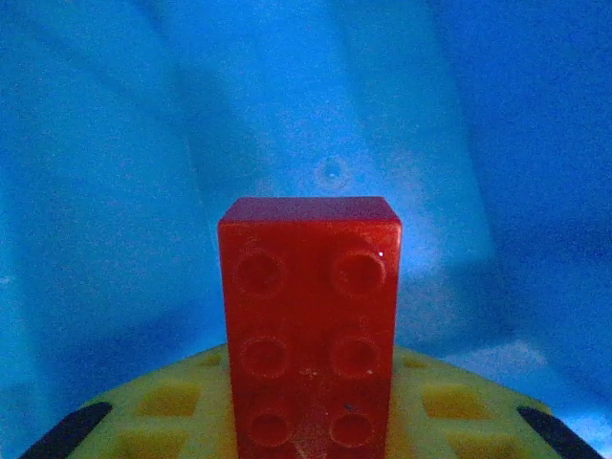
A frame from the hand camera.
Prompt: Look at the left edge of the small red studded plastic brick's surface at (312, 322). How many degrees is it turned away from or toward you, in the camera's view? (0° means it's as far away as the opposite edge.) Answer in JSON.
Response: {"direction": "none", "degrees": 0}

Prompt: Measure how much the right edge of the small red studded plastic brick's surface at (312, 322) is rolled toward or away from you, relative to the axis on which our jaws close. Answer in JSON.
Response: {"direction": "away", "degrees": 1}

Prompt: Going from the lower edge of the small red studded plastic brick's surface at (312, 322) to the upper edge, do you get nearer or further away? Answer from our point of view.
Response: nearer

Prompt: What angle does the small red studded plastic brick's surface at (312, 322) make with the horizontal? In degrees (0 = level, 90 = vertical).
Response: 15 degrees

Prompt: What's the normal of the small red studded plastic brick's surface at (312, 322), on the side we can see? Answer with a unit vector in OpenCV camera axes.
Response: [-0.01, 0.25, -0.97]

